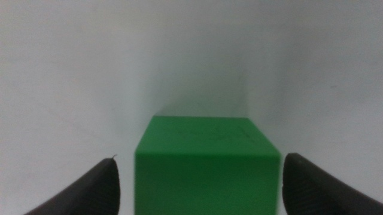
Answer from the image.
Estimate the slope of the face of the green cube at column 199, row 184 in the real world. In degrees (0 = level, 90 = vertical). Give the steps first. Normal (right, down, forward): (0.05, 0.15, -0.99)
Up: (0.00, 0.16, -0.99)
Result: 3 degrees.
